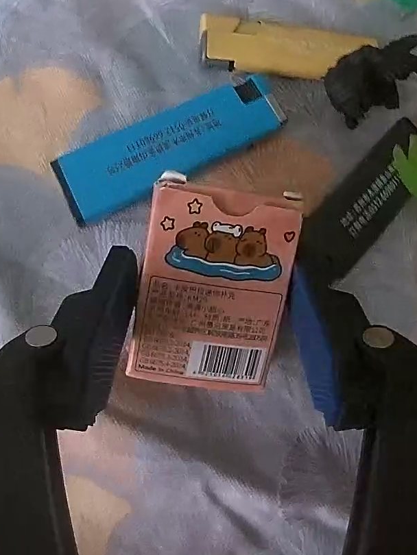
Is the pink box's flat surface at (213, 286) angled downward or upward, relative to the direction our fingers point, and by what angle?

up by 24°

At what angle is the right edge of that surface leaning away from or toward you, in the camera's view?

away by 7°

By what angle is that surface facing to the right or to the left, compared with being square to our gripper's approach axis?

right by 6°

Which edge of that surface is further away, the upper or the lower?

lower

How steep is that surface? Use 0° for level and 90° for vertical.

14°

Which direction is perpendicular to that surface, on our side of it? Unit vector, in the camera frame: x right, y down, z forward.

[0.12, 0.14, -0.98]

